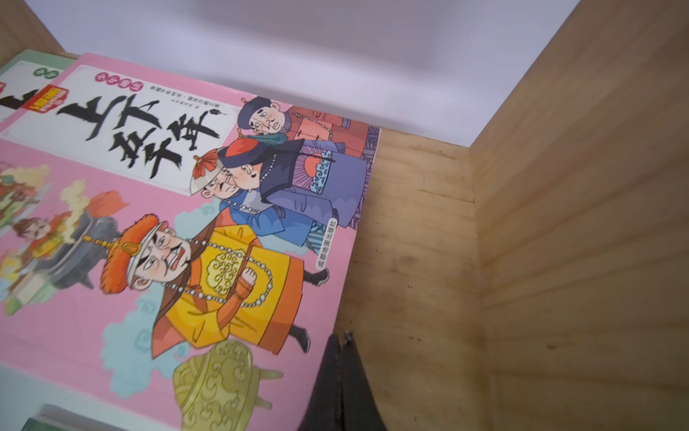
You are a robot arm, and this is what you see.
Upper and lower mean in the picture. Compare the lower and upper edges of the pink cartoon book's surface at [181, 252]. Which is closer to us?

the lower edge

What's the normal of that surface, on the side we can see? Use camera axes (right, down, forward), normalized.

[0.10, -0.44, -0.89]

